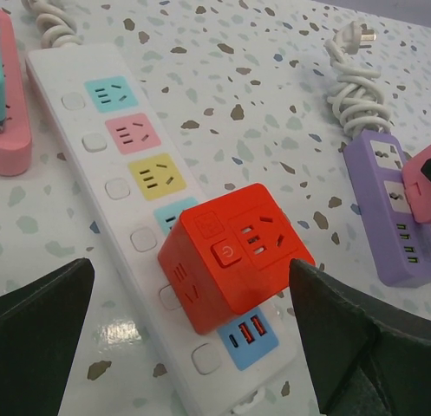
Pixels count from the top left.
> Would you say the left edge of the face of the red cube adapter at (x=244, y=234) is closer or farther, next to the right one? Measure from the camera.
closer
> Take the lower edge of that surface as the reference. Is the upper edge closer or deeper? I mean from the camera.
deeper
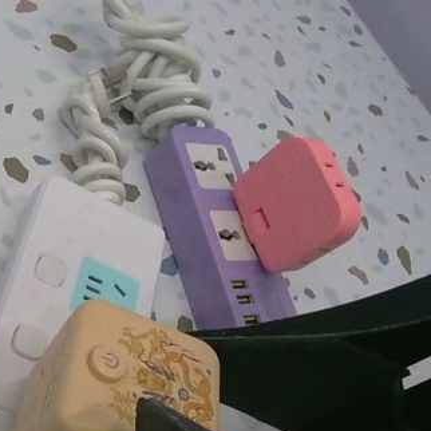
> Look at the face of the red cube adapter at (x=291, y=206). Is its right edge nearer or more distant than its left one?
nearer
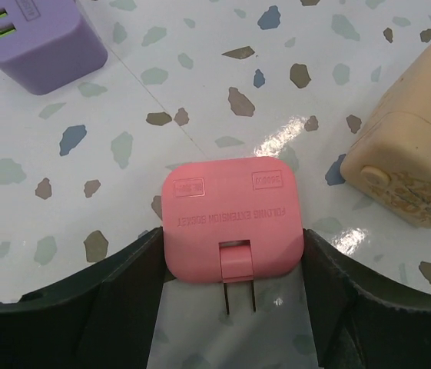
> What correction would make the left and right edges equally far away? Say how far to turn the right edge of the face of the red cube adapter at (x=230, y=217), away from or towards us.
turn it away from us by 2°
